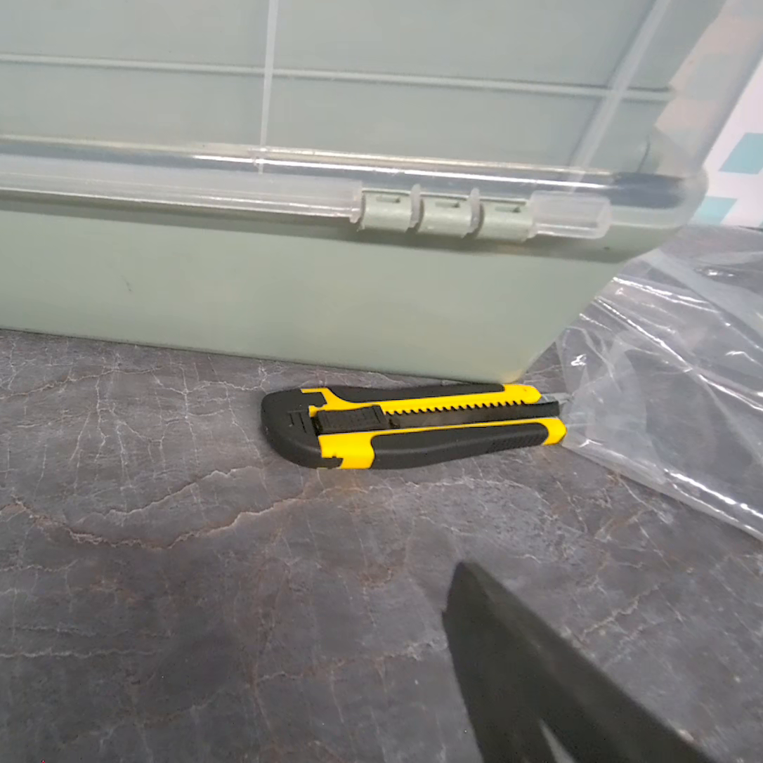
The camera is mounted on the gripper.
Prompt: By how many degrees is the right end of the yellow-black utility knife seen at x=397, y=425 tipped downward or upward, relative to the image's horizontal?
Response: upward by 3°

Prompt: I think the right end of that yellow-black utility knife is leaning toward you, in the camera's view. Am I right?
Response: no

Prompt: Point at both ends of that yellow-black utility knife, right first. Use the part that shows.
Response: x=563, y=416 and x=262, y=432

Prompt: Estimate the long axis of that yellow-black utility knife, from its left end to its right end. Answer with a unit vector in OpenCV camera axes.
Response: [0.89, -0.05, 0.45]

